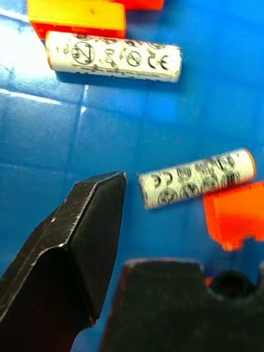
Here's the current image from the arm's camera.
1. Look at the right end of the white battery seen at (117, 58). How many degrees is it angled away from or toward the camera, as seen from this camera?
away from the camera by 2 degrees
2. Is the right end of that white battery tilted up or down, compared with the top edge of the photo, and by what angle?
down by 7 degrees
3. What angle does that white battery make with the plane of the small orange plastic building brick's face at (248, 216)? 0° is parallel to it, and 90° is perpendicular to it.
3 degrees
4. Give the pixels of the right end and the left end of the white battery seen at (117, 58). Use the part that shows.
(181, 66) and (46, 50)
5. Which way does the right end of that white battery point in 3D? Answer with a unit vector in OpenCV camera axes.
[1.00, 0.01, 0.08]
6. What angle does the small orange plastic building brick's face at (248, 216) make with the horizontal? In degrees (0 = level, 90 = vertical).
3 degrees
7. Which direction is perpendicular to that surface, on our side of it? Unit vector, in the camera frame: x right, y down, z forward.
[0.03, -0.01, -1.00]
